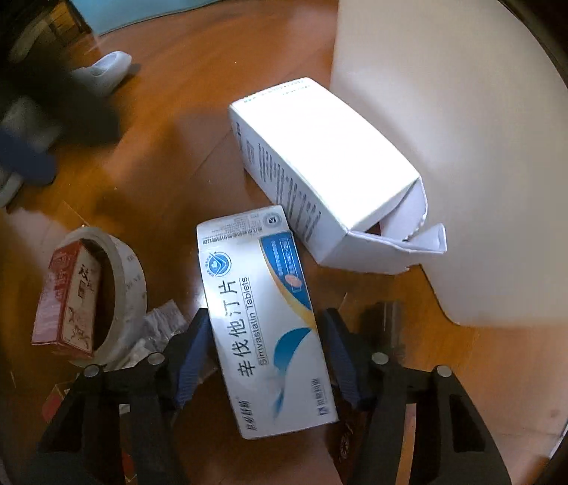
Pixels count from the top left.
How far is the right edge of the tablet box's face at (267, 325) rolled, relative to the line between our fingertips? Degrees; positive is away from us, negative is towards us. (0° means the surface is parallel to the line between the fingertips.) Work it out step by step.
Normal (right, down, forward): (0.05, -0.32, -0.94)
Line between the fingertips: (1.00, 0.01, 0.08)
Result: -1
